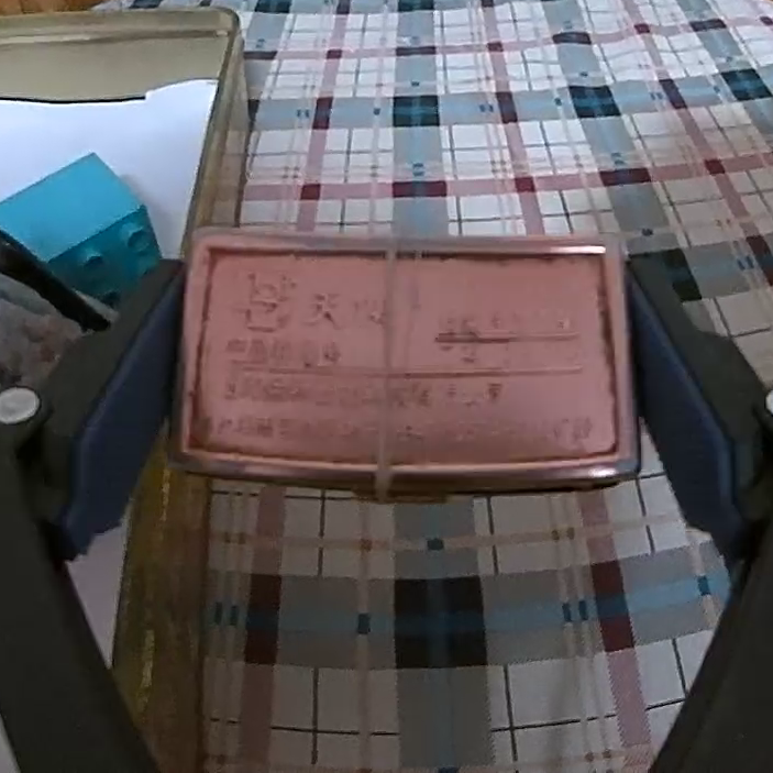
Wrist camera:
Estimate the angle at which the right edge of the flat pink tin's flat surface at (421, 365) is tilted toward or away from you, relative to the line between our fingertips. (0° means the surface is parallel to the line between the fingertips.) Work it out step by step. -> Normal (right, down, forward): [-0.04, -0.22, -0.97]
Line between the fingertips: [1.00, 0.00, -0.01]
Result: 2° toward me
